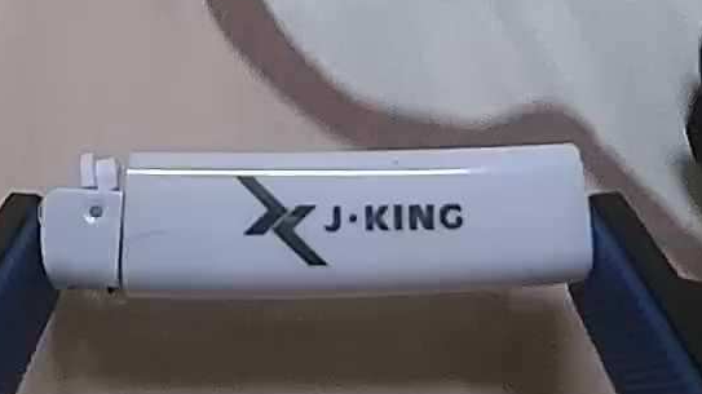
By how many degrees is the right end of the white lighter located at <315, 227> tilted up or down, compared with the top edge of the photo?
Up by 2°.
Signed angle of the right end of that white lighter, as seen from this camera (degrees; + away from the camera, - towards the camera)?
0
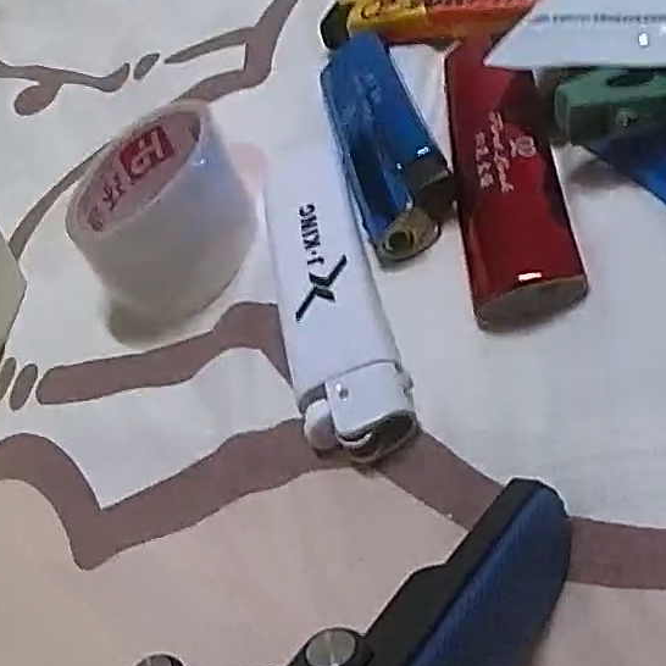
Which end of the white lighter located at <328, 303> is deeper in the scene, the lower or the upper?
Upper.
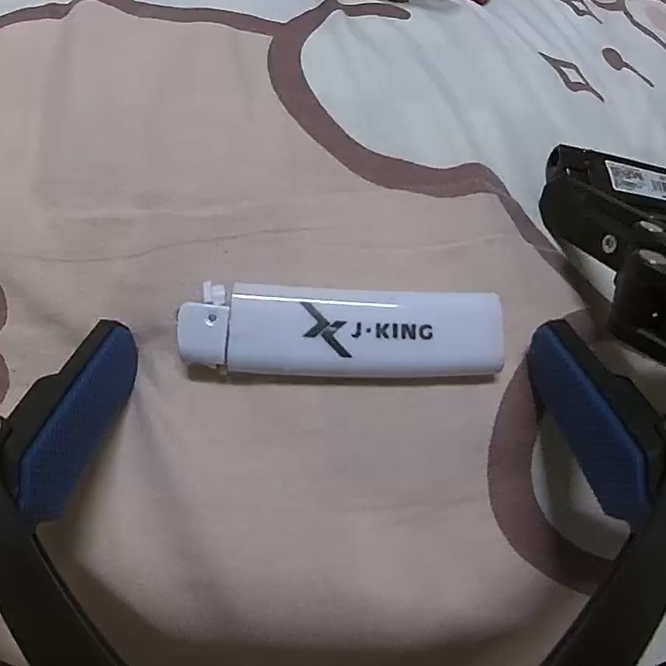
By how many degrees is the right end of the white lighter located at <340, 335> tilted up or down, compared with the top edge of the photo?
0°.
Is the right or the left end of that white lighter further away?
Right.
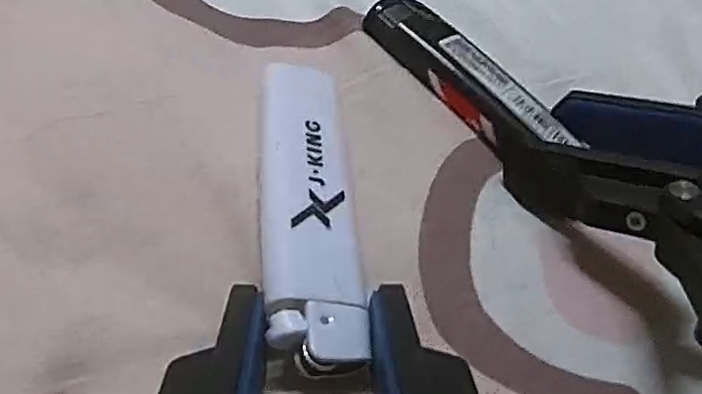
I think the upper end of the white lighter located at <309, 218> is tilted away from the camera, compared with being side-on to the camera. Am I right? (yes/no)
Yes.
